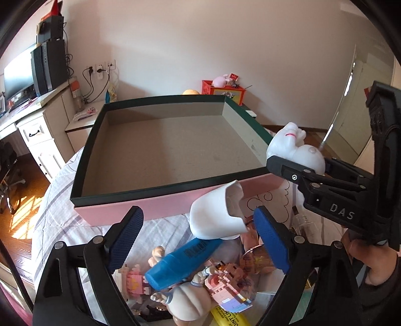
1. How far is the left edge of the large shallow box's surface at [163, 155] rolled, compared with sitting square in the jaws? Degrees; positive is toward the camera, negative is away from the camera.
6
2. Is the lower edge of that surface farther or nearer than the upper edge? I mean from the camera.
nearer
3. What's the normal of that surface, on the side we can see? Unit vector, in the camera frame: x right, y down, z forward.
x=0.13, y=-0.71, z=-0.70
